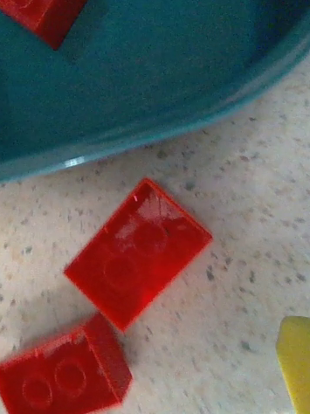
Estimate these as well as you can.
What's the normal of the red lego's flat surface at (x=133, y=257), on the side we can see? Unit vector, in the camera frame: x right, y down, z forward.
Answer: x=-0.16, y=0.03, z=-0.99
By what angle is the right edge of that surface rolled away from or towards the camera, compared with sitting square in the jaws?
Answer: Towards by 13°.
